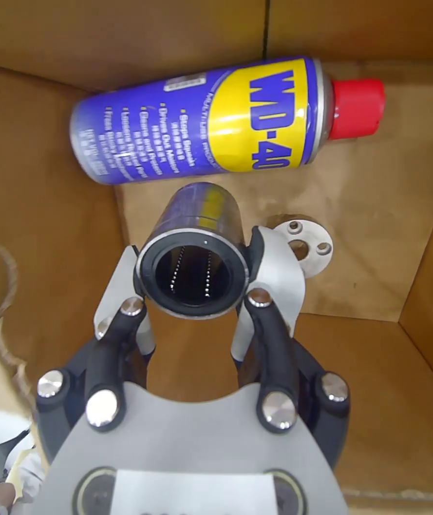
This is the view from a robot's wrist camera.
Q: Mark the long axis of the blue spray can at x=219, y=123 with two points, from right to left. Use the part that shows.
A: x=384, y=103 and x=72, y=147
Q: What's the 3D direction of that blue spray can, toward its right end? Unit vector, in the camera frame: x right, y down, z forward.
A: (0.99, -0.03, -0.16)
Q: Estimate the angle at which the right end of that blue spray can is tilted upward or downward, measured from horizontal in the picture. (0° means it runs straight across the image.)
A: 8 deg up.
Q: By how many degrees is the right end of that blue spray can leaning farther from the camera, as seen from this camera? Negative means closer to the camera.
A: -9
